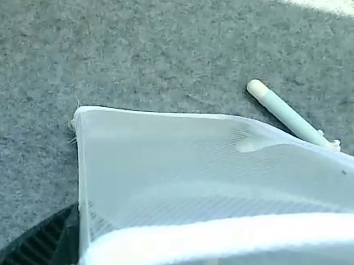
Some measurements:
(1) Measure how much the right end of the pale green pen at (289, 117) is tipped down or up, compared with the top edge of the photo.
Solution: 40° down.
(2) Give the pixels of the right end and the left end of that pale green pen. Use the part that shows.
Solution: (334, 154) and (248, 82)
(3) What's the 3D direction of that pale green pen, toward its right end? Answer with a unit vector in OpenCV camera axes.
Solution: [0.75, 0.66, 0.06]
